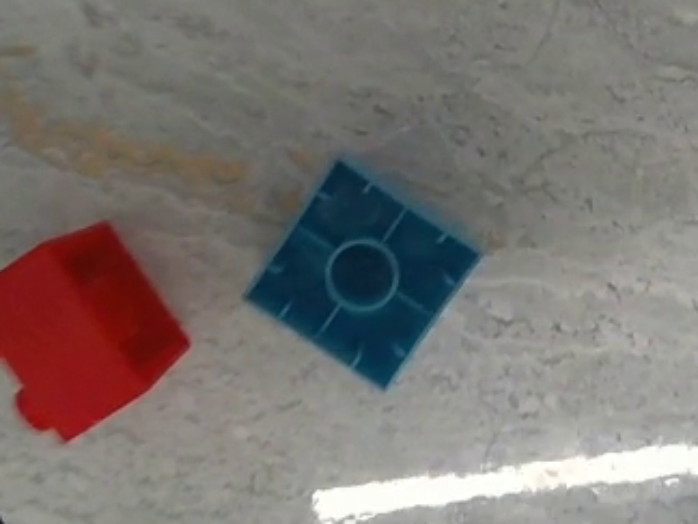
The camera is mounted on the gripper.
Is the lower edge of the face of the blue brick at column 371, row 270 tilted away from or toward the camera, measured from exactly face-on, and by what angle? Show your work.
Normal (right, down, forward): [-0.10, 0.18, -0.98]
Result: 11° away
